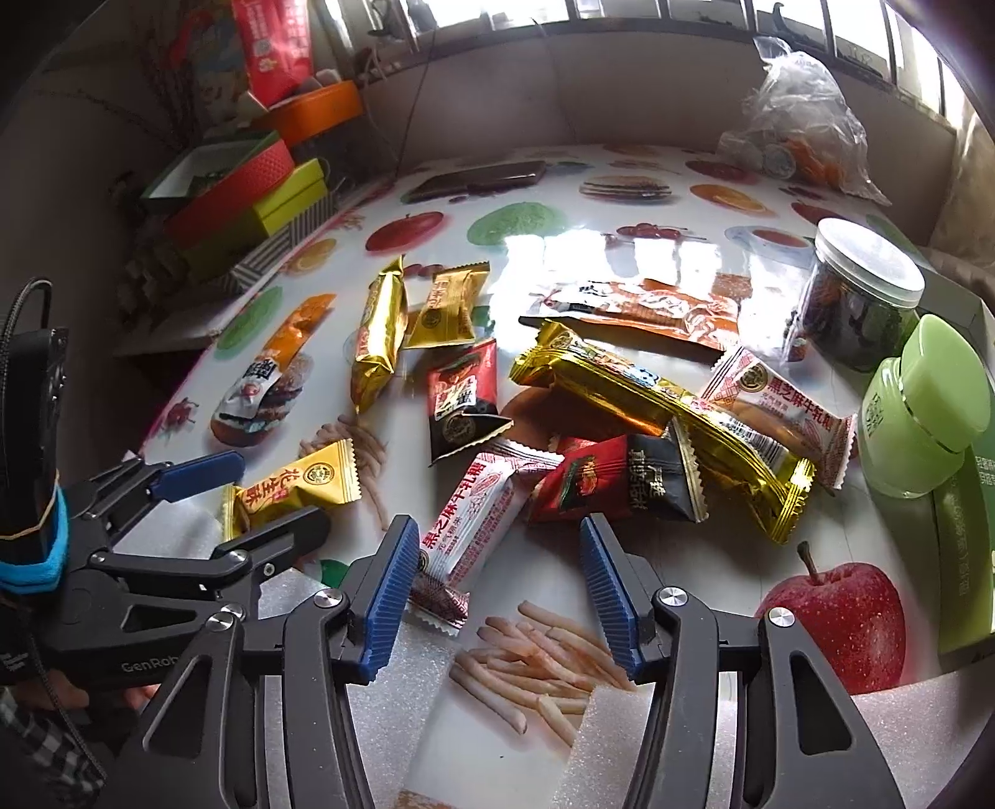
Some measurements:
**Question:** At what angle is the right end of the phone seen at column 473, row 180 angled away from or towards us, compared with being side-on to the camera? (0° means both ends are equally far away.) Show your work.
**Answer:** Ends: right column 546, row 172; left column 400, row 195
Axis, left to right (right, down, forward): x=0.94, y=0.07, z=-0.34
Result: Towards us by 23°

